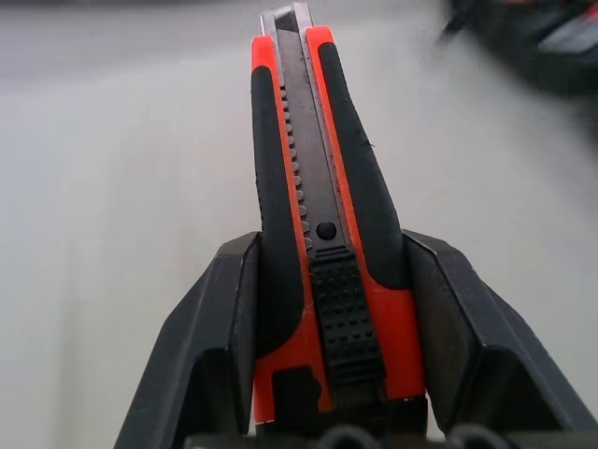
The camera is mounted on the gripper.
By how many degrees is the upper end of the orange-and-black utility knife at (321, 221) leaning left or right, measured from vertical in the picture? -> Left by 9 degrees
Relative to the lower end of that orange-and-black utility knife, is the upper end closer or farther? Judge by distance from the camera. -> Farther
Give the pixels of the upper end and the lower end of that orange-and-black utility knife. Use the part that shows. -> (286, 4) and (356, 436)
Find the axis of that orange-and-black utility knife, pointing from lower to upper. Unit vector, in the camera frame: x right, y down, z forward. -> [-0.11, -0.87, 0.48]
